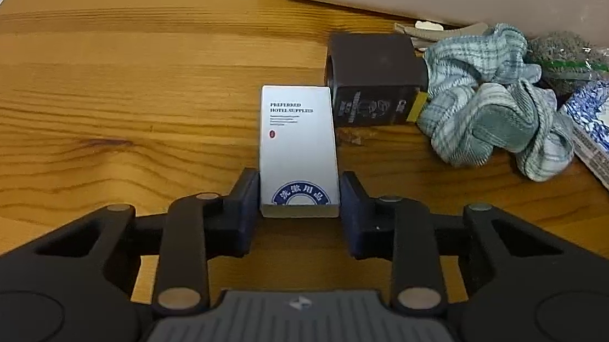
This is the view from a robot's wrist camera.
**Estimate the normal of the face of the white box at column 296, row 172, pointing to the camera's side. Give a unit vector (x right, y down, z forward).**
(0.03, -0.46, -0.89)

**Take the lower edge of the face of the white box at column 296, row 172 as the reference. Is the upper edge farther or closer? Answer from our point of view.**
farther

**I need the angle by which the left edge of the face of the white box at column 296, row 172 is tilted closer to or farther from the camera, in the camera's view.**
closer by 1°

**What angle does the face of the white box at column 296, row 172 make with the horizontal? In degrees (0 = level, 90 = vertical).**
1°

